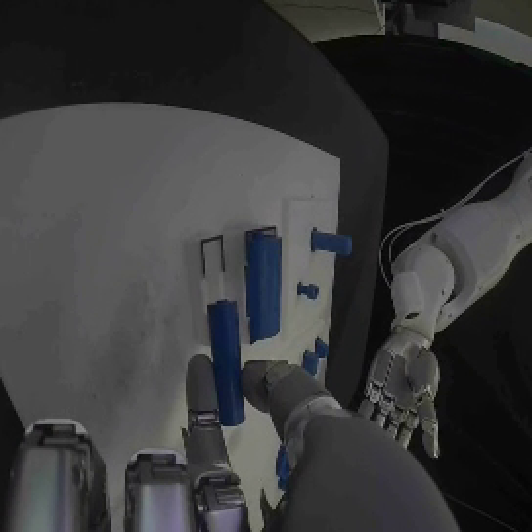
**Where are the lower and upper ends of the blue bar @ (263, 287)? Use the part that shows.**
(263, 341) and (264, 231)

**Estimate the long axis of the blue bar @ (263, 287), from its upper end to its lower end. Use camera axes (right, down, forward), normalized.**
[-0.01, 0.99, 0.17]

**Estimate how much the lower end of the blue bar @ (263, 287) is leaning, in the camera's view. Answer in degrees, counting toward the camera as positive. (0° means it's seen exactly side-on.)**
-14

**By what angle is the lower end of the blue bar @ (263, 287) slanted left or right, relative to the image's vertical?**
0 deg

